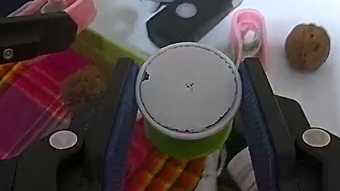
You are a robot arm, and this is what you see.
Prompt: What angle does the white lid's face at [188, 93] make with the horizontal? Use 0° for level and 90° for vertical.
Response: 12 degrees.

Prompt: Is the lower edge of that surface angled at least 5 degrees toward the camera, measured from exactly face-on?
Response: Yes.

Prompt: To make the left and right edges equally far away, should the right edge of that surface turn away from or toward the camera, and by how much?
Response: Turn it 3 degrees away from the camera.

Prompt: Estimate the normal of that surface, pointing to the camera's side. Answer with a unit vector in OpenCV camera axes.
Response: [-0.09, -0.35, -0.93]

